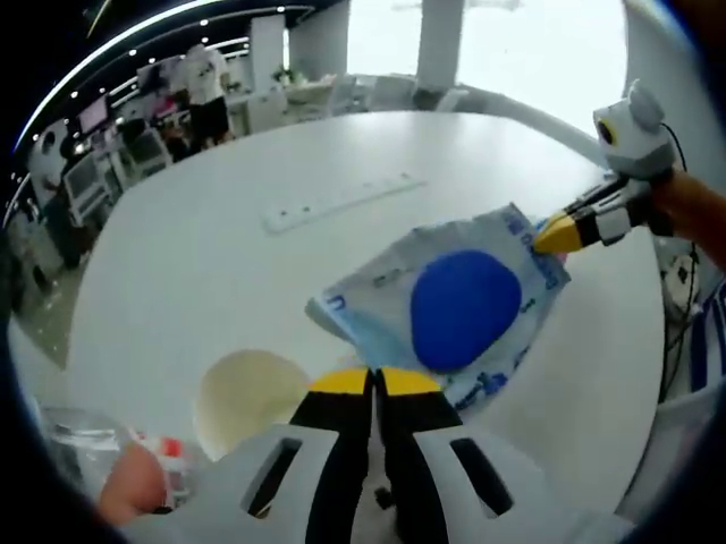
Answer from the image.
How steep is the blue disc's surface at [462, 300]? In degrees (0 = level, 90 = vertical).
24 deg

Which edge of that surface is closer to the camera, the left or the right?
left

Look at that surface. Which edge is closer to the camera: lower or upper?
lower

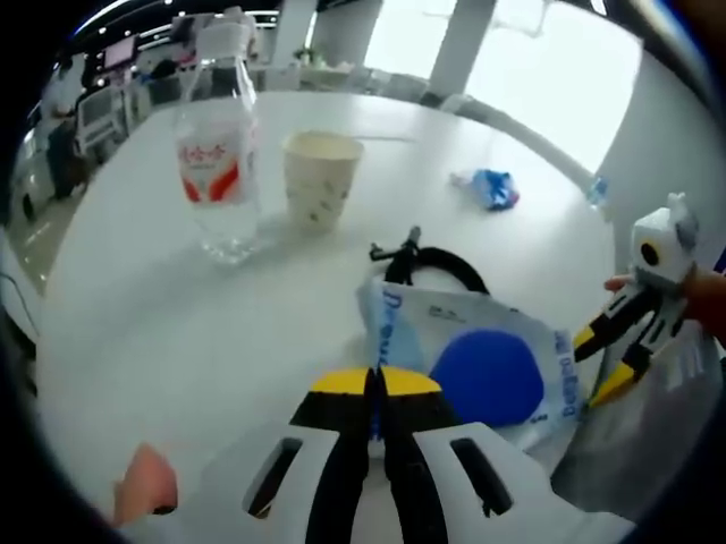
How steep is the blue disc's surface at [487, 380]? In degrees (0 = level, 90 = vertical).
11 deg

